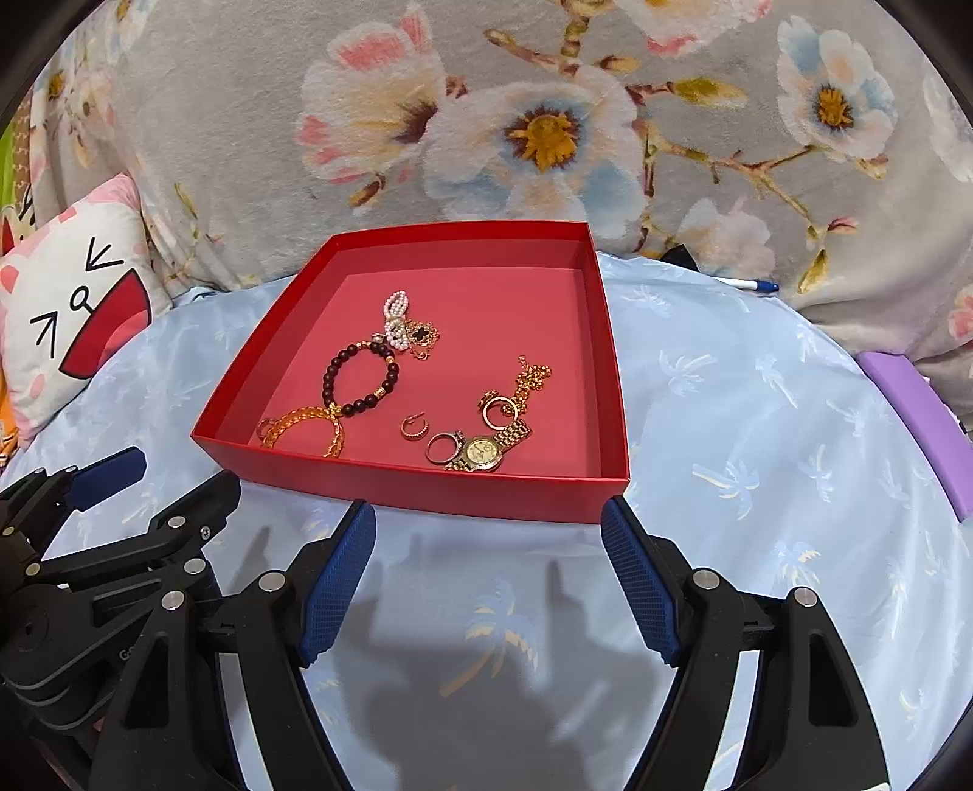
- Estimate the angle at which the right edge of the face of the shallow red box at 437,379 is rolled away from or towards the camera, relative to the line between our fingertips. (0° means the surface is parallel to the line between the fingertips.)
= towards by 4°
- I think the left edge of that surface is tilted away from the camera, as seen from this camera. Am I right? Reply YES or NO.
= YES
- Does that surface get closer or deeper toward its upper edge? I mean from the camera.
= deeper
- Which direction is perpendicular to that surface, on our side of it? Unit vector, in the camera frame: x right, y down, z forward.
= (-0.07, -0.64, -0.77)
